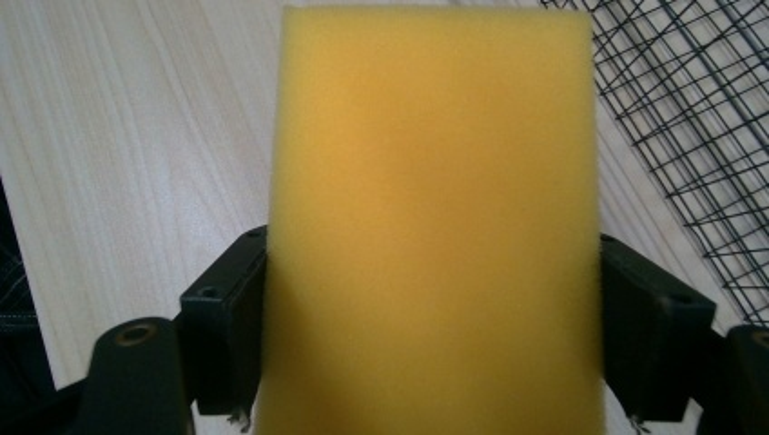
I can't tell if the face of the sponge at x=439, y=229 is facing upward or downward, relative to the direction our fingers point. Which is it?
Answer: Up
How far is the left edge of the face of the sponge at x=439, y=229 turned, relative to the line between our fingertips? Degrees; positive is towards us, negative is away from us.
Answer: 0
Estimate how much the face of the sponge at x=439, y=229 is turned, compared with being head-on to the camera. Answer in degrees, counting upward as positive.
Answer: 0
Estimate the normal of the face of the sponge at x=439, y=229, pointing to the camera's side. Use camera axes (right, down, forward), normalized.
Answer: (0.01, -0.04, -1.00)
